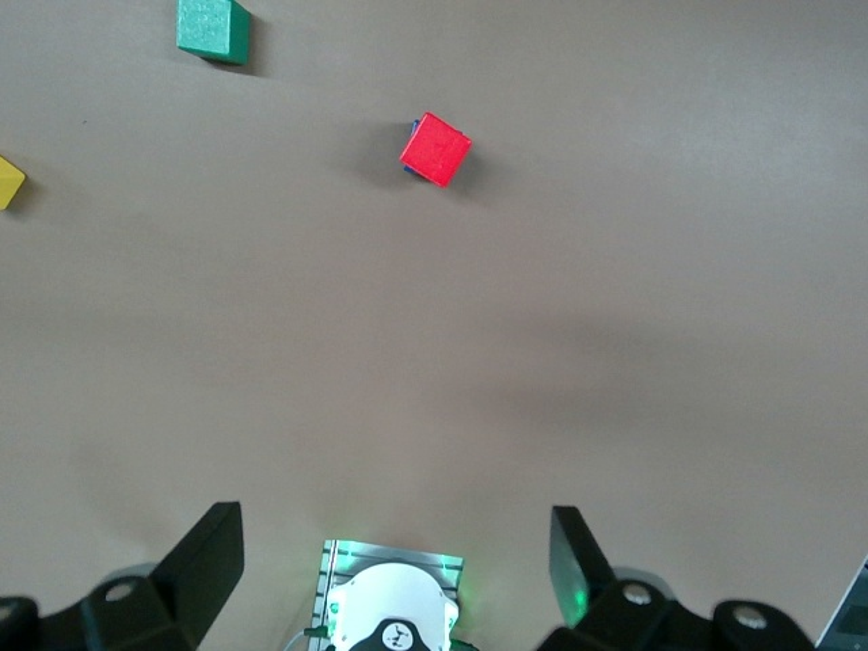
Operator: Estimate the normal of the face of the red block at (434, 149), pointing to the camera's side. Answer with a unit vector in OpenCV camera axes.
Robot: [-0.02, 0.48, -0.88]
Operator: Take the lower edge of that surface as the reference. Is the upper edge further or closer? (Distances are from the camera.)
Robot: Closer.
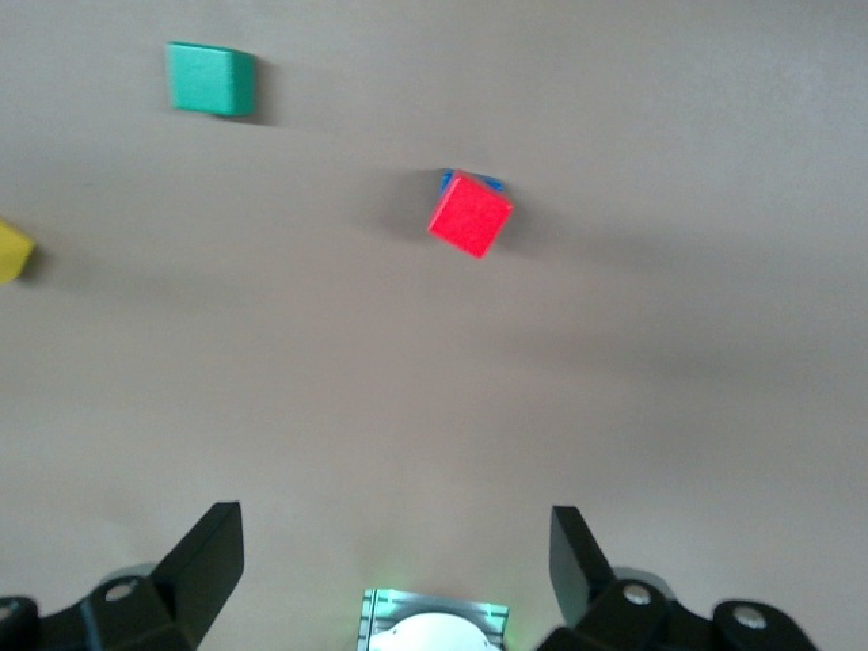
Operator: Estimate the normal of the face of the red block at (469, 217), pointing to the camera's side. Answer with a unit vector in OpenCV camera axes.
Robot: [-0.12, 0.42, -0.90]
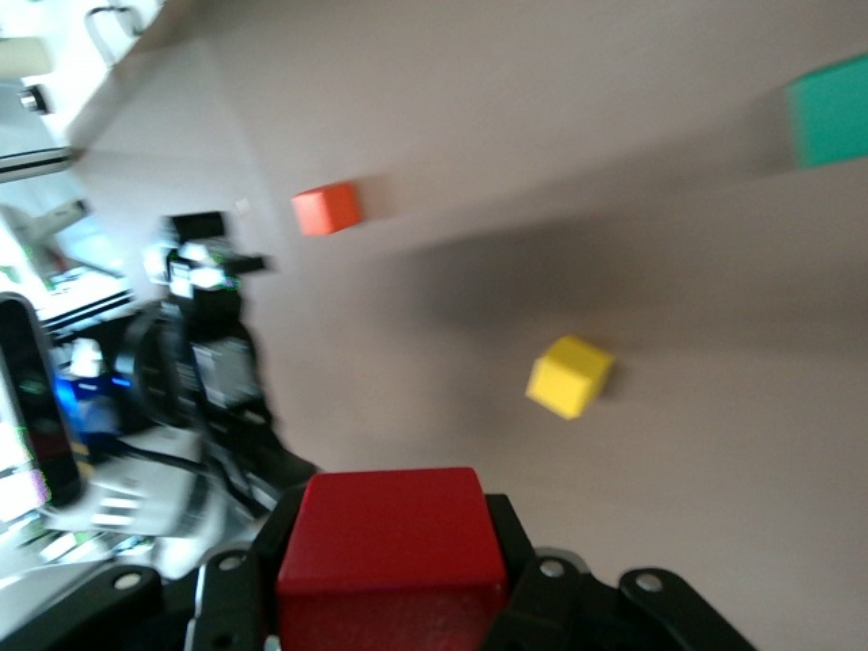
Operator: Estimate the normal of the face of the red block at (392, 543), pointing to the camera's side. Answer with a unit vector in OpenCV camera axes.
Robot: [0.00, -0.95, -0.30]
